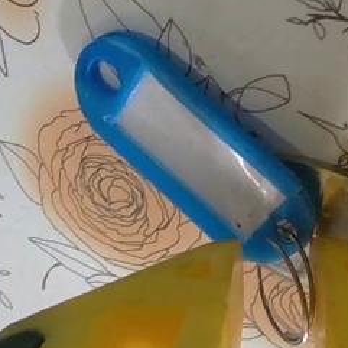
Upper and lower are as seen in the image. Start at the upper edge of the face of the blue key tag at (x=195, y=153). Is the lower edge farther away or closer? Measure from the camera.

Farther away.

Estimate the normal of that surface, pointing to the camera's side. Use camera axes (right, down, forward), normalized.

(-0.47, 0.51, -0.72)

